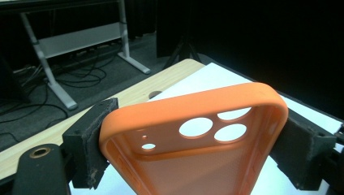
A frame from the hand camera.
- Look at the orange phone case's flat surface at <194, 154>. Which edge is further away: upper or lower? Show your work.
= Normal (right, down, forward): [0.06, 0.61, -0.79]
Result: lower
